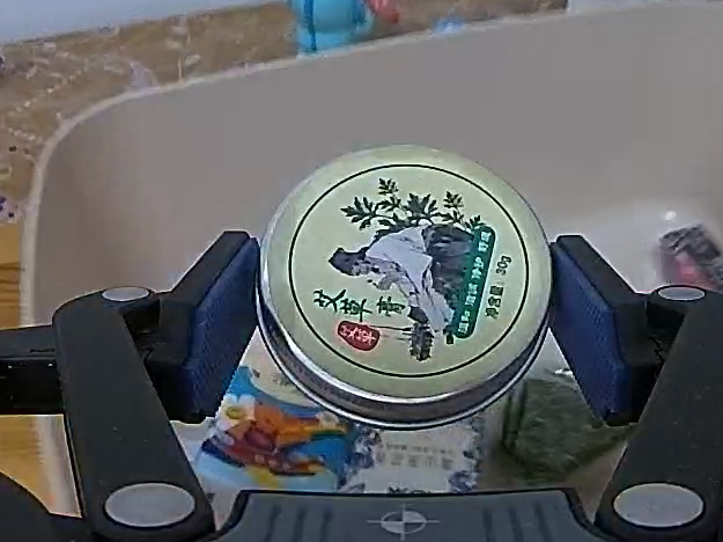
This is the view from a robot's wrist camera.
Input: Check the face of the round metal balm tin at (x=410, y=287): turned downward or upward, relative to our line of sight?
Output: upward
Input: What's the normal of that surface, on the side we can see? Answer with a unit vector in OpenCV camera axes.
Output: (-0.03, -0.39, -0.92)
